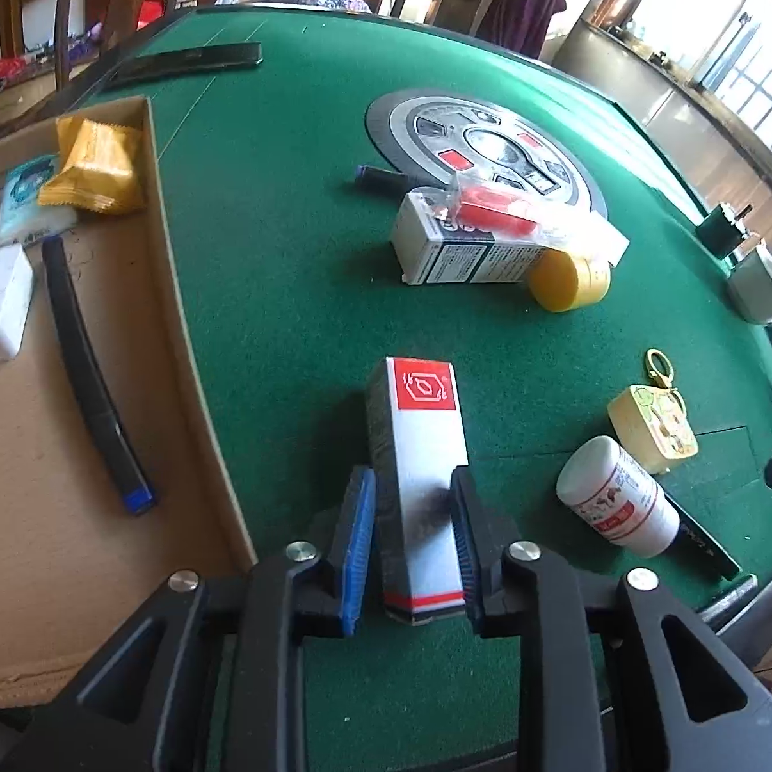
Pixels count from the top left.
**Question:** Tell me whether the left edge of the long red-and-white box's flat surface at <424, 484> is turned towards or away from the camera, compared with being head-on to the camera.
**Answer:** towards

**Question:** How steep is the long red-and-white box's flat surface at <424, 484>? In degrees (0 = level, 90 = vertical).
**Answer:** 2°

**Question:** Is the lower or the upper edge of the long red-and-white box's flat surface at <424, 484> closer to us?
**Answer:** lower

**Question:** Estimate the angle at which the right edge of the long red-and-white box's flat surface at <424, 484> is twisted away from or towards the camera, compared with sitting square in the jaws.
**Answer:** away by 18°

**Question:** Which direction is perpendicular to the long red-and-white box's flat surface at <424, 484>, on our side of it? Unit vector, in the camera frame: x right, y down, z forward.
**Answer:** (0.26, -0.42, -0.87)

